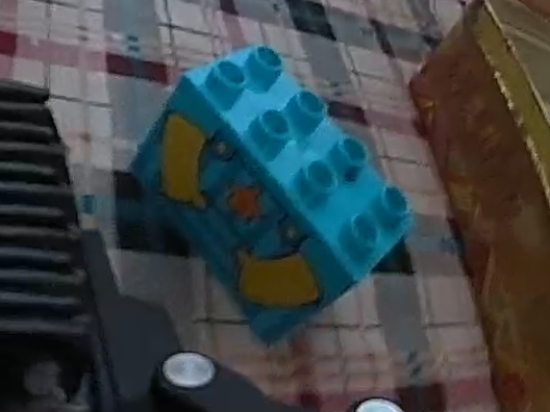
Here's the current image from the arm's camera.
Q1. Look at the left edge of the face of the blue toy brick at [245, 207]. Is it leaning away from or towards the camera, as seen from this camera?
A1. away

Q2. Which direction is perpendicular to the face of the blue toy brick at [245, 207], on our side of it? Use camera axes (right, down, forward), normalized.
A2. [-0.54, 0.40, -0.74]

